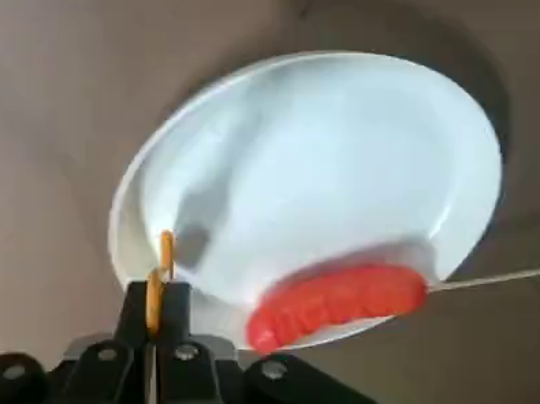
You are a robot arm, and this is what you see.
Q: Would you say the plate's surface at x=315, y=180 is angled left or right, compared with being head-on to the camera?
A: Right
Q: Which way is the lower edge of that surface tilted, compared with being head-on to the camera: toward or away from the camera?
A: Away
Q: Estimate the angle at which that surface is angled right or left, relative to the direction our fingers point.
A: Right by 5 deg
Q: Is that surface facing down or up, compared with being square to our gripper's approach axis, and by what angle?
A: Down by 27 deg
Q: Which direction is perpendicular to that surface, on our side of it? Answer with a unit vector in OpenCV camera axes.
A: x=0.19, y=0.66, z=-0.72
